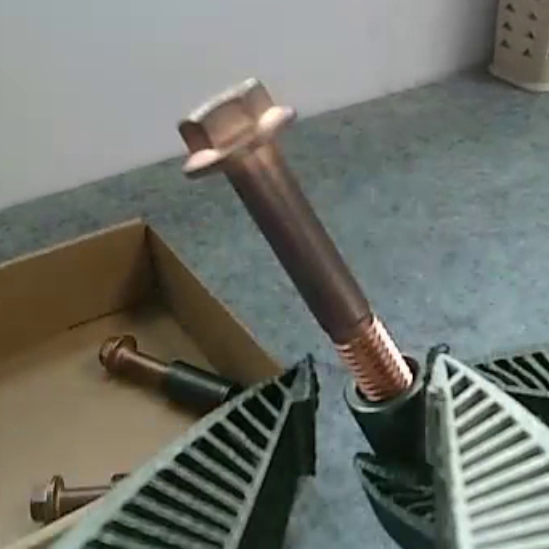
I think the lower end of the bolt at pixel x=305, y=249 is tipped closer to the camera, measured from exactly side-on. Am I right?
no

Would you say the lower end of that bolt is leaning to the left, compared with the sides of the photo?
no

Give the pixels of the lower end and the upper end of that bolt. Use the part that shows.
x=394, y=398 and x=214, y=97

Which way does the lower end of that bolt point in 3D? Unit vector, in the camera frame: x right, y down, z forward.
(0.44, 0.66, 0.61)

